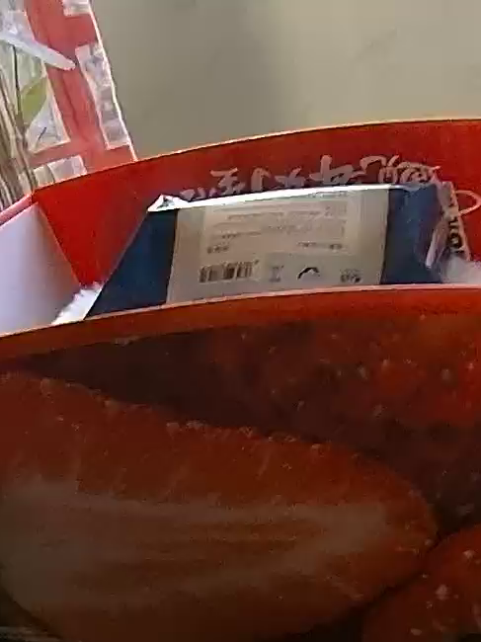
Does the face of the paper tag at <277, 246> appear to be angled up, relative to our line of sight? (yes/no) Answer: Yes
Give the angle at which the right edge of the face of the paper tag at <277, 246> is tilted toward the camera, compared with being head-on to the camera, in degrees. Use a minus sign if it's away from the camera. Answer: 14
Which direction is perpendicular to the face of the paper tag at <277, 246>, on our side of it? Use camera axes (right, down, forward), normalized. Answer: x=-0.27, y=-0.37, z=-0.89
